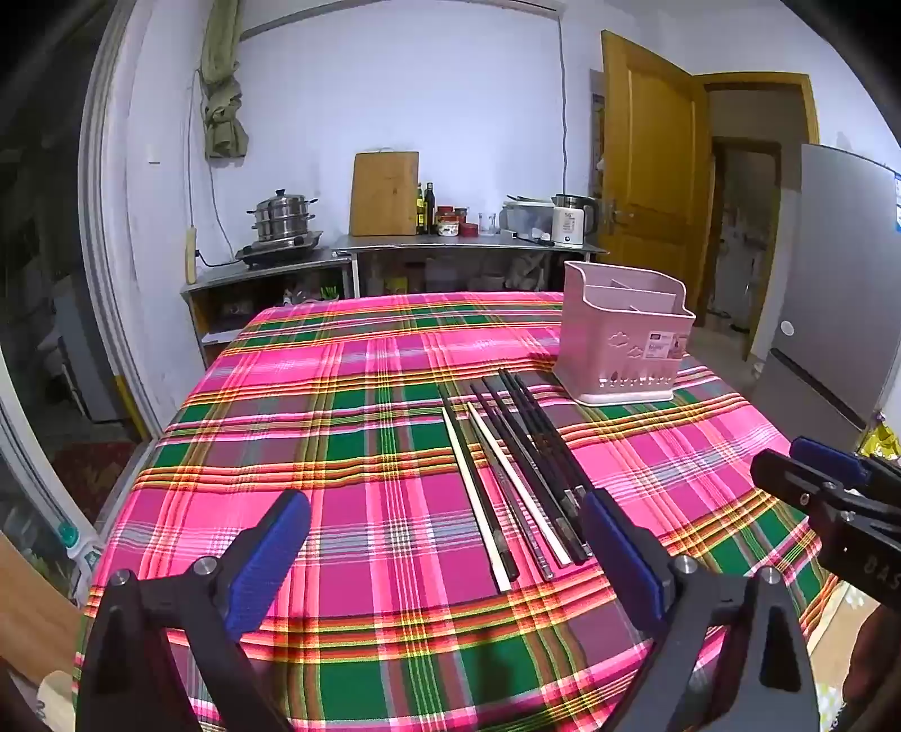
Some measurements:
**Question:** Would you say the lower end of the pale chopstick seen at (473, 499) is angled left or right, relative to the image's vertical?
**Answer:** right

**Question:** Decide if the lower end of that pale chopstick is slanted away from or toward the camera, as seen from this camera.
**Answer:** toward

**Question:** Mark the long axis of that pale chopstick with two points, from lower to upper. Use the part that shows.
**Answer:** (506, 591) and (441, 406)

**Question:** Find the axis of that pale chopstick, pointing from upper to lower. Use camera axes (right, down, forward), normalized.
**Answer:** (0.21, 0.46, -0.86)

